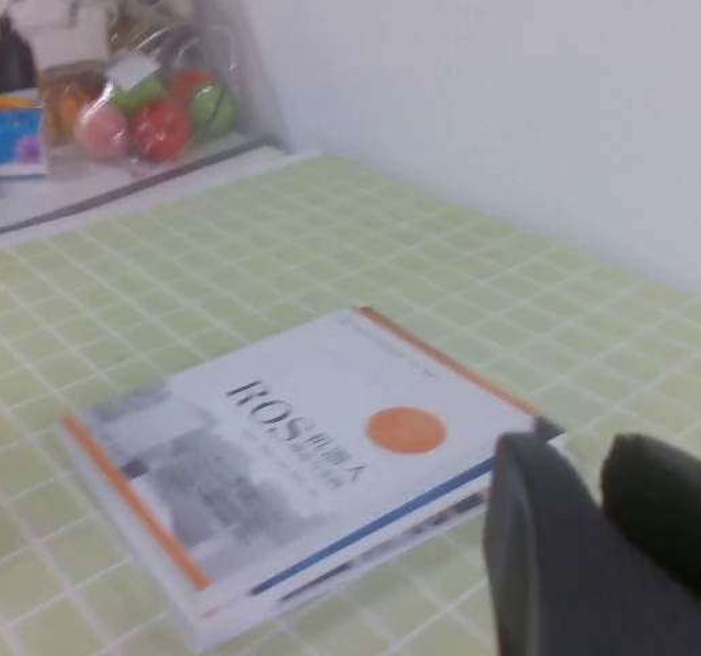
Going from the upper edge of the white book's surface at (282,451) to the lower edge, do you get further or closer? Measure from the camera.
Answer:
closer
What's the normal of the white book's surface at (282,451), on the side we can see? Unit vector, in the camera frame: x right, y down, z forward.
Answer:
(0.04, -0.86, -0.51)
